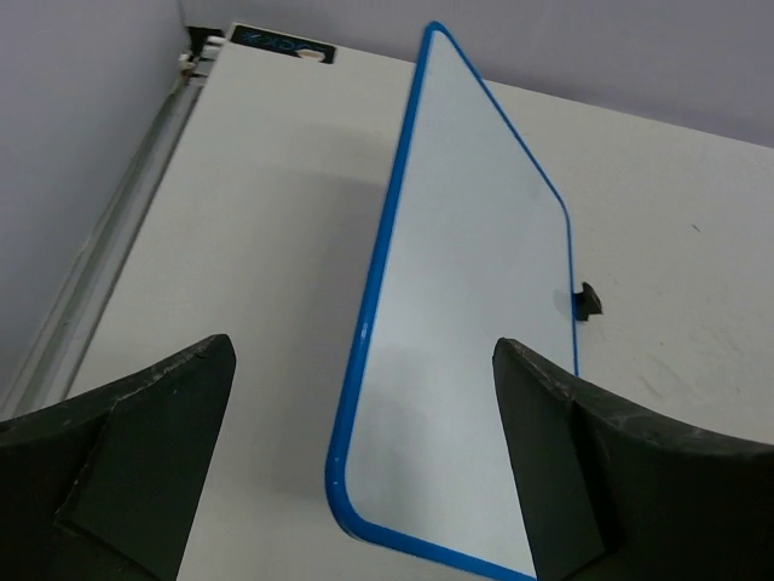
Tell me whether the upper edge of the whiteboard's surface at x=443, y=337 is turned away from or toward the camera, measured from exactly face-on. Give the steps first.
Normal (right, down, forward): x=0.77, y=-0.25, z=-0.59
Result: away from the camera
